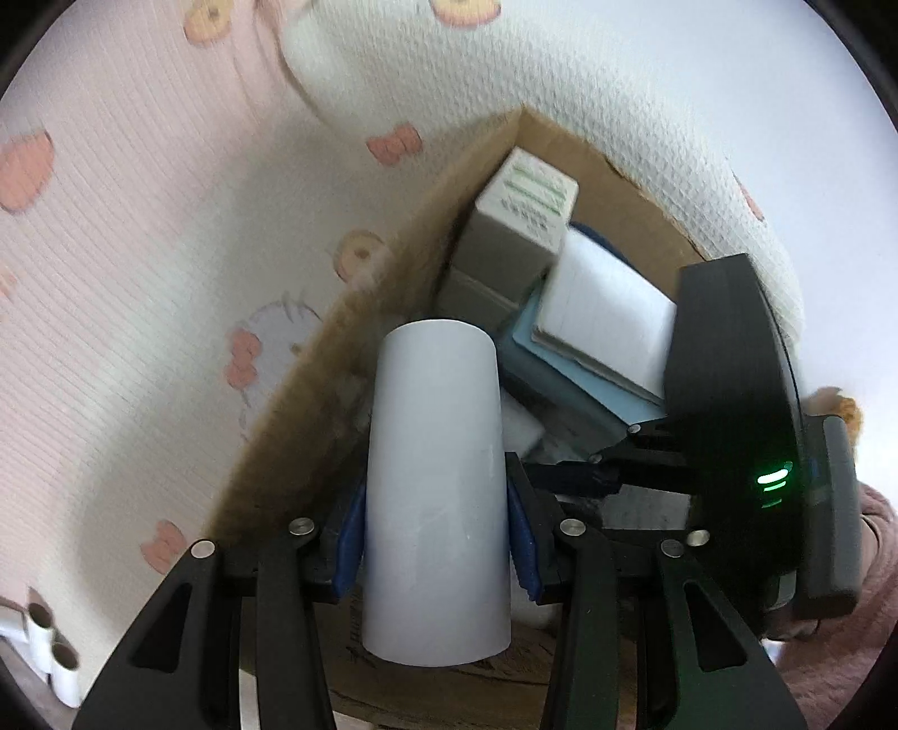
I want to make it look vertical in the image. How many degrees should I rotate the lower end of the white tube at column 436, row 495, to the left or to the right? turn it left by 1 degree
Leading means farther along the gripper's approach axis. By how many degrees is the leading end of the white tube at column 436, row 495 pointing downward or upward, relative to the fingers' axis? up by 49 degrees
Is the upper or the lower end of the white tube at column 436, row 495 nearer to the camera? lower
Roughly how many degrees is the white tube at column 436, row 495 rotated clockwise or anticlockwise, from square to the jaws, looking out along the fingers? anticlockwise by 1 degree
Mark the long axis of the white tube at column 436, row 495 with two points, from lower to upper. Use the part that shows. column 439, row 666 and column 434, row 320
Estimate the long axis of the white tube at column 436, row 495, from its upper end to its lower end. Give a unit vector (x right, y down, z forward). x=0.03, y=0.88, z=-0.47
